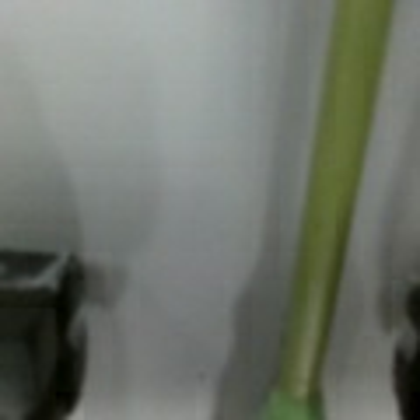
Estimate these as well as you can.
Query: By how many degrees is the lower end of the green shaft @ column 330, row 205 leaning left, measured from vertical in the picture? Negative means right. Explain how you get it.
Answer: Ends: lower column 297, row 397; upper column 367, row 0
Result: 10
